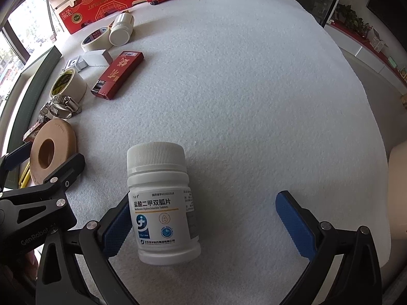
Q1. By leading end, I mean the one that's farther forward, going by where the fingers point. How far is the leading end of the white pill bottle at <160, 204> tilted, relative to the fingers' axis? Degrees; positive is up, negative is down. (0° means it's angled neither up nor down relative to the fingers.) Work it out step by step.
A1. Ends: upper <155, 141>; lower <170, 265>
Axis, lower to upper (right, down, forward): x=-0.12, y=-0.97, z=0.23
Fingers: x=0.03, y=-0.30, z=0.95
Result: 59

